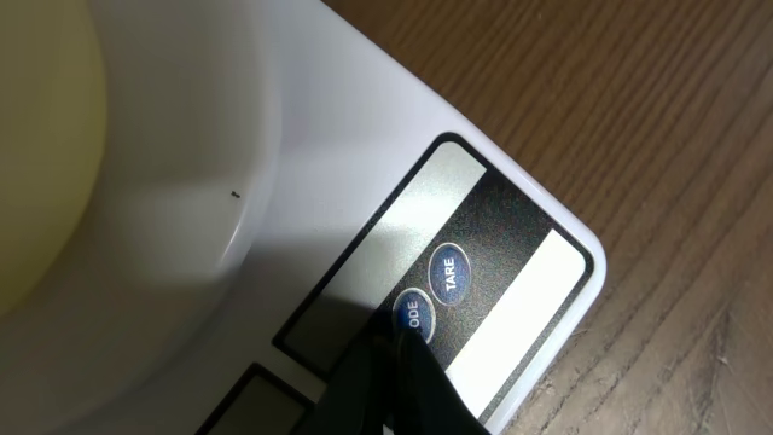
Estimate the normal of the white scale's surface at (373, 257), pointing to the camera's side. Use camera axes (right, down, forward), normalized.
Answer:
[0.16, -0.04, -0.99]
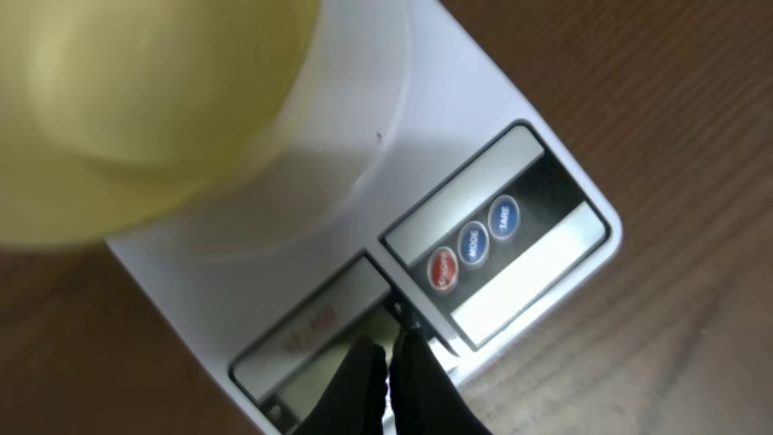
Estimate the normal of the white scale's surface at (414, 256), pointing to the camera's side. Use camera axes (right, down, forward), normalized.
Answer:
[0.03, 0.04, -1.00]
